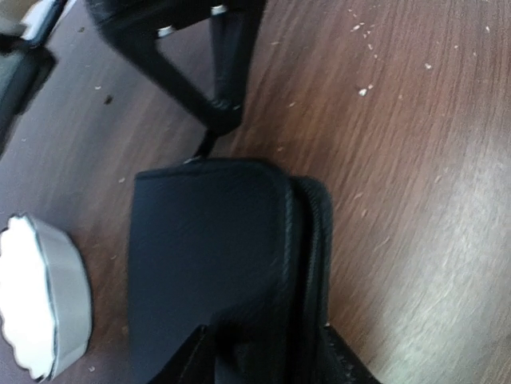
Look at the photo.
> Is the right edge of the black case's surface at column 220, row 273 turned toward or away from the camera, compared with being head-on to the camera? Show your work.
Normal (right, down, forward): x=-0.55, y=-0.15, z=-0.82
Result: Toward the camera
